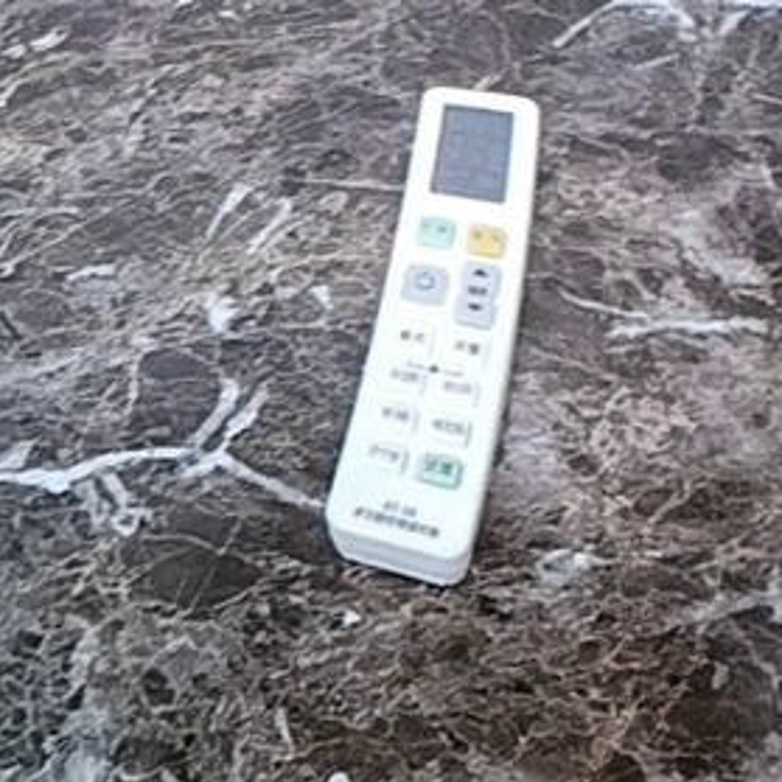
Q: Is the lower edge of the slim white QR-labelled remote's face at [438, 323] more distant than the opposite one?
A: No.
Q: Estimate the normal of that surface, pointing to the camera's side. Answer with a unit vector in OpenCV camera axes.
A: (-0.07, -0.53, -0.85)
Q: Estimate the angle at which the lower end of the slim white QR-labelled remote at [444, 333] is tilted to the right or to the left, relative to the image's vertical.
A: 10 degrees left.
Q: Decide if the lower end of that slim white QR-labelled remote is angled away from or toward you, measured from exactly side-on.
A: Toward.
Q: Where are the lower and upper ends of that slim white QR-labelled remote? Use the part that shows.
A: [392, 572] and [476, 88]
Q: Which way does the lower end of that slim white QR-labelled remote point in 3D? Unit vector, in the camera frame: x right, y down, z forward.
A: (-0.21, 0.83, -0.51)
